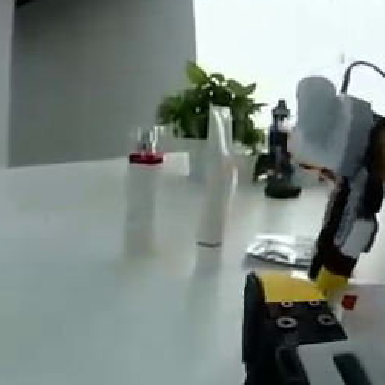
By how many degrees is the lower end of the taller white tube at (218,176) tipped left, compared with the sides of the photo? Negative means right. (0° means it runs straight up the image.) 4
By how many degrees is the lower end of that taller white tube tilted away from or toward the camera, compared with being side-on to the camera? away from the camera by 5°
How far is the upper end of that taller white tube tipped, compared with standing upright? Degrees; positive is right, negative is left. 0
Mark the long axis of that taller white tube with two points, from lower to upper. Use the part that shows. (210,247) and (221,105)
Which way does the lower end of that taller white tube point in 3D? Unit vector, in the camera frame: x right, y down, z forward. [-0.07, 0.99, 0.13]
